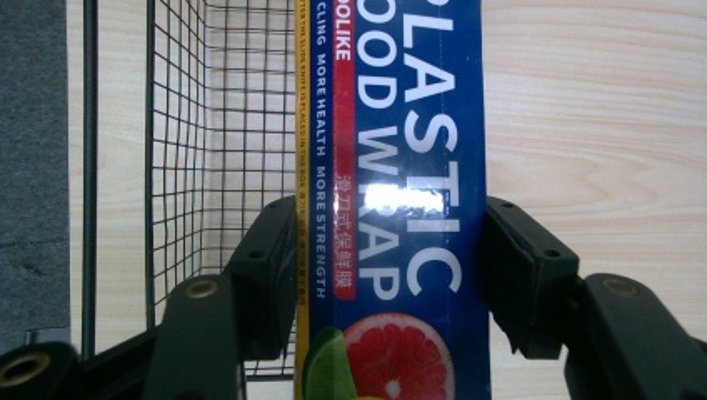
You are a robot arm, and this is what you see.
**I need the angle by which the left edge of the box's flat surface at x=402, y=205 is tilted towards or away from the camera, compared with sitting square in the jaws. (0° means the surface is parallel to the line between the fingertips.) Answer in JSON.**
{"direction": "towards", "degrees": 9}

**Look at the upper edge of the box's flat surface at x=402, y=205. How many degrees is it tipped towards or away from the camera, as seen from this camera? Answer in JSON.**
{"direction": "away", "degrees": 5}

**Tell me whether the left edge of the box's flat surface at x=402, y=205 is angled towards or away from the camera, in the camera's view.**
towards

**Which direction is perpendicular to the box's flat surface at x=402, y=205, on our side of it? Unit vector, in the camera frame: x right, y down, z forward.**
(0.16, -0.09, -0.98)

